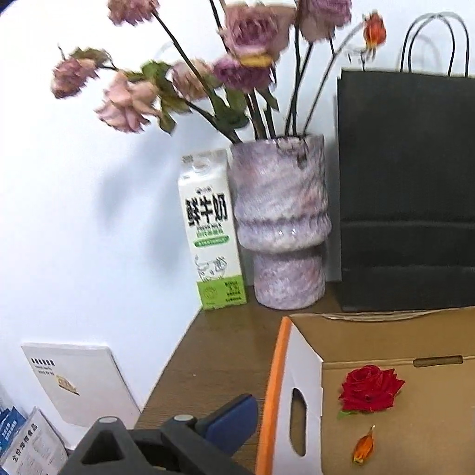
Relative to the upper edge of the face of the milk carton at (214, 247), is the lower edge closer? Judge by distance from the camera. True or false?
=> False.
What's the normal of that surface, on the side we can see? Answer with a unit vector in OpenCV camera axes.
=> (-0.05, 0.29, -0.96)
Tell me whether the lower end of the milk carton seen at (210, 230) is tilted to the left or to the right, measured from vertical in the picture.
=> Right.
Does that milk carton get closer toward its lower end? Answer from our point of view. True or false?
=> False.
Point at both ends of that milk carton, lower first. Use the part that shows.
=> (226, 307) and (200, 152)
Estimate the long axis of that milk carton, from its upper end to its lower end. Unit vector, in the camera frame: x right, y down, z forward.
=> (0.17, 0.95, 0.26)
